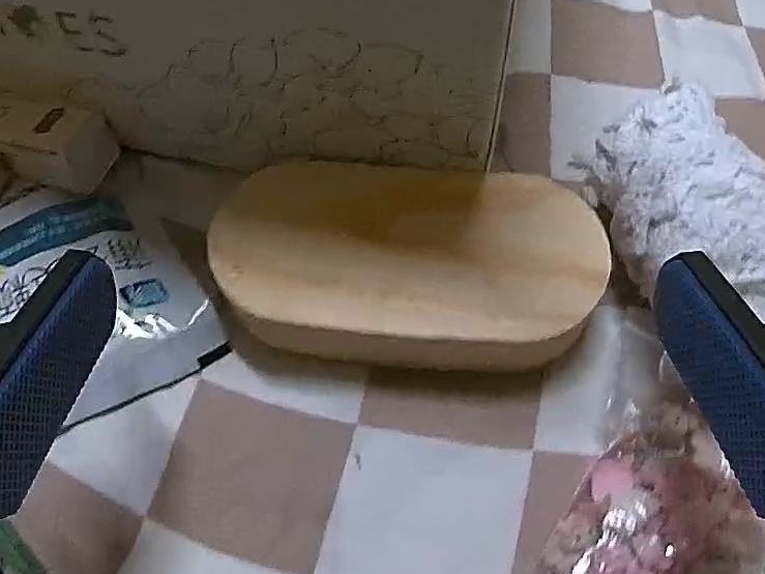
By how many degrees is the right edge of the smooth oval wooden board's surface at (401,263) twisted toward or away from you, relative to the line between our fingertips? toward by 3°
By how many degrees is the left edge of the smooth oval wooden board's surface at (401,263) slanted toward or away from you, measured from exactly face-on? away by 1°
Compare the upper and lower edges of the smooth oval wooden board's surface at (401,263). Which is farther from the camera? upper
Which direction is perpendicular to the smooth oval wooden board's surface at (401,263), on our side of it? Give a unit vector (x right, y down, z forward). x=-0.05, y=-0.40, z=-0.91
